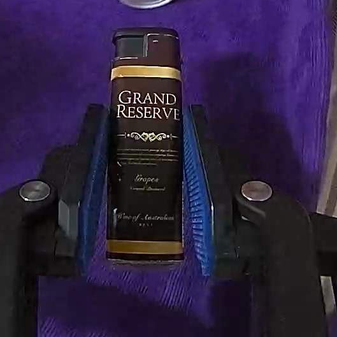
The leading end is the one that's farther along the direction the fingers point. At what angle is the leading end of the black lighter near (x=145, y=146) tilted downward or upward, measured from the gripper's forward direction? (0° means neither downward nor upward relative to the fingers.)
43° up
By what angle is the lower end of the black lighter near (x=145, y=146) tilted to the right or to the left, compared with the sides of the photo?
0°
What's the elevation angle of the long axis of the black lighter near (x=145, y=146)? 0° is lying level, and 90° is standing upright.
1°
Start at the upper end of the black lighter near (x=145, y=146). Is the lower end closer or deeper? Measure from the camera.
Closer
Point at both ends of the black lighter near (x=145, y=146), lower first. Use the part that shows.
(x=144, y=262) and (x=145, y=28)
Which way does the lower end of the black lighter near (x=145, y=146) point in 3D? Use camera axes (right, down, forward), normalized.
(0.01, 0.99, -0.17)
